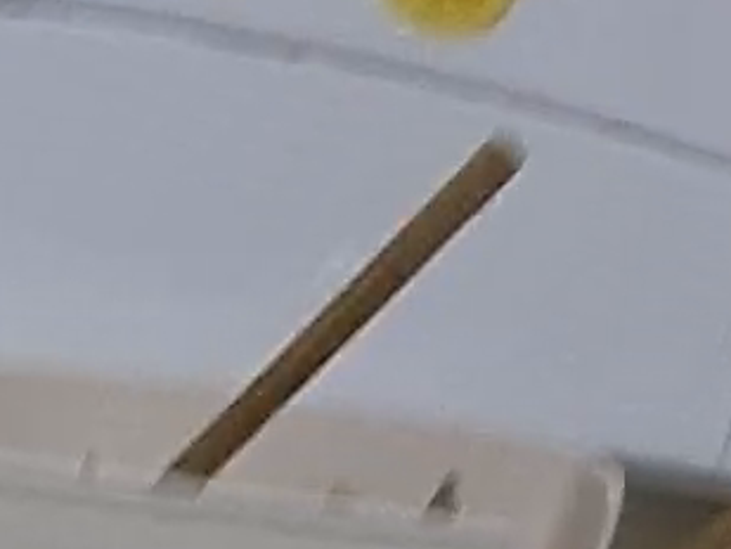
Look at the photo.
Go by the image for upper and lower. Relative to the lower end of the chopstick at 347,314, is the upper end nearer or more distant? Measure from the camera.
nearer
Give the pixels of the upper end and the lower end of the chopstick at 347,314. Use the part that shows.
517,144 and 175,488
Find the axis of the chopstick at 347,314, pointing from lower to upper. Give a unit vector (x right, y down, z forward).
(0.69, -0.70, -0.20)
